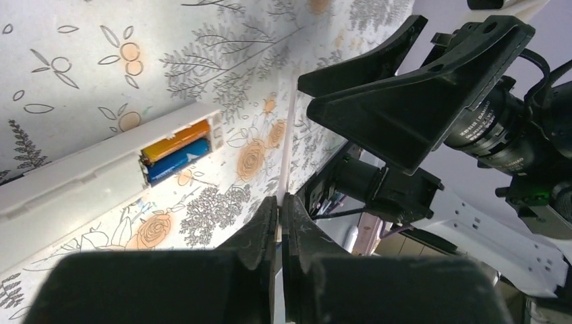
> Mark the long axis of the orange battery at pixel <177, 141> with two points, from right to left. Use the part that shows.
<209, 125> and <142, 159>
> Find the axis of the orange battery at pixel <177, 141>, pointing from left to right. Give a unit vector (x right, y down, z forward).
(0.57, -0.46, 0.68)
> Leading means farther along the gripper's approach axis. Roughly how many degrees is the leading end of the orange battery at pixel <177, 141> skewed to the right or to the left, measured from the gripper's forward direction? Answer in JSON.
{"direction": "right", "degrees": 36}
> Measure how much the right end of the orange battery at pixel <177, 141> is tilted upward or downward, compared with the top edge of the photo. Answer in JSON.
{"direction": "up", "degrees": 27}
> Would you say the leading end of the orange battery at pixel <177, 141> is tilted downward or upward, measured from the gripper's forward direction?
Down.
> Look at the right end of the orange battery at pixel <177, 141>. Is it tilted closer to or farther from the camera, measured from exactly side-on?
Farther.
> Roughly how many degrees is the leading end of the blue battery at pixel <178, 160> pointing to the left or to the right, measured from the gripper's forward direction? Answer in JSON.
{"direction": "right", "degrees": 36}
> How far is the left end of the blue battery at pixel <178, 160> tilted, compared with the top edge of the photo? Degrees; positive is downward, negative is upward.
29
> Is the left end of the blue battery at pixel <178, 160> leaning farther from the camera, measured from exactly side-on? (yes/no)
No.
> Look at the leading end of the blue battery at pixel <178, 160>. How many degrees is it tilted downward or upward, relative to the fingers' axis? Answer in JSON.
{"direction": "down", "degrees": 16}
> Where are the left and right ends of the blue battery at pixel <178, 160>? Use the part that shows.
<146, 178> and <209, 143>
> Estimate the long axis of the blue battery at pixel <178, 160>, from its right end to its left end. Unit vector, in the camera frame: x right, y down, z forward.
(-0.57, 0.46, -0.68)
